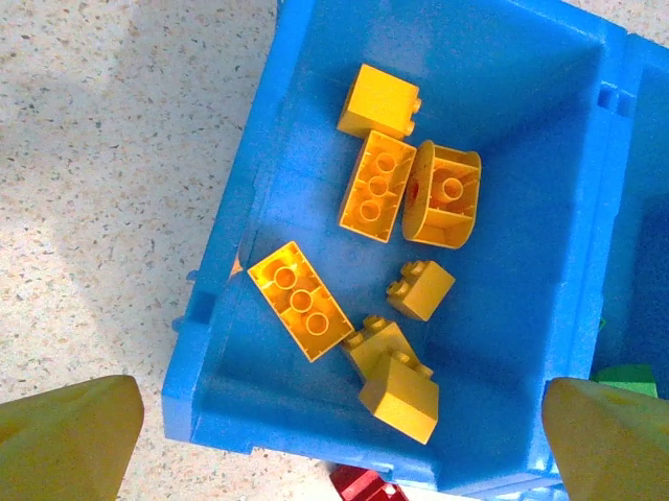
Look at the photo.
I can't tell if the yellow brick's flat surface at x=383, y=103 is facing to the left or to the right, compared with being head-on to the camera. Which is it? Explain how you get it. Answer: Normal (right, down, forward): (0.16, 0.00, -0.99)
Result: To the right
